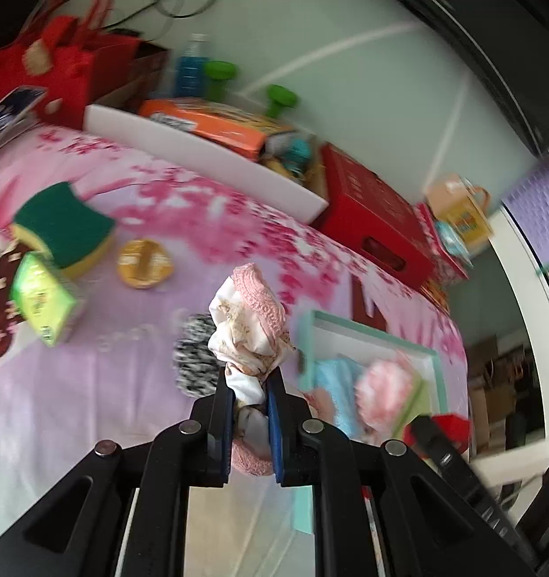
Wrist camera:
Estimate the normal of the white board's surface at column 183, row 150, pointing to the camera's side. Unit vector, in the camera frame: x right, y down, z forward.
x=0.01, y=0.69, z=-0.72

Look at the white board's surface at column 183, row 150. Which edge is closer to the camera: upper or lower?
Upper.

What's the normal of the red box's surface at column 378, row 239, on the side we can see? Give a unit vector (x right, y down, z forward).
x=0.15, y=0.58, z=-0.80

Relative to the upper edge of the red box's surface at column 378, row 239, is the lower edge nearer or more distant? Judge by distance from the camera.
More distant.

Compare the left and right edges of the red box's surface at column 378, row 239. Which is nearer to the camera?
Left.

